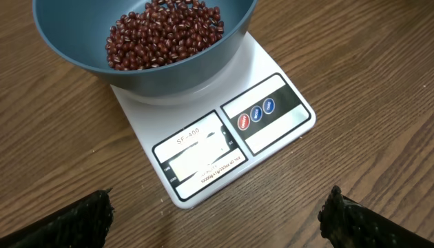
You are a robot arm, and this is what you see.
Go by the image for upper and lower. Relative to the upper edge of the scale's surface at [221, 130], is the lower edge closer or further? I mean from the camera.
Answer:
closer
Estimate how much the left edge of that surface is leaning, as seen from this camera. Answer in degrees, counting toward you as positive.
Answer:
0
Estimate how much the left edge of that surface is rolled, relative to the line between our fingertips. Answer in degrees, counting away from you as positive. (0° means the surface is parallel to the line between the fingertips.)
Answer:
0
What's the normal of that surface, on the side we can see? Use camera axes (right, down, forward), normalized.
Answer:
[-0.02, -0.29, -0.96]
